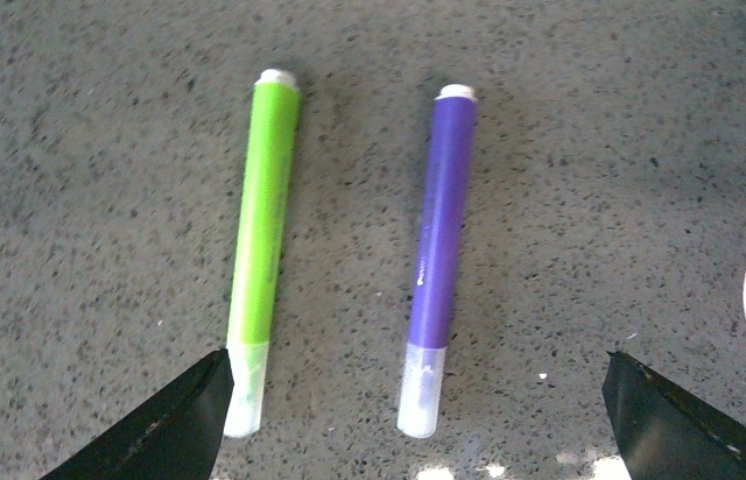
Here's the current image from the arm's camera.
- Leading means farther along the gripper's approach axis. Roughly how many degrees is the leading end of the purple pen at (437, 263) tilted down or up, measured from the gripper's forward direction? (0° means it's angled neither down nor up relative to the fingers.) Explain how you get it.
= Ends: upper (461, 85); lower (413, 437)
Axis, lower to upper (right, down, forward): (0.13, -0.99, 0.01)
Fingers: (0.00, -0.44, 0.90)
Result: Up by 63 degrees
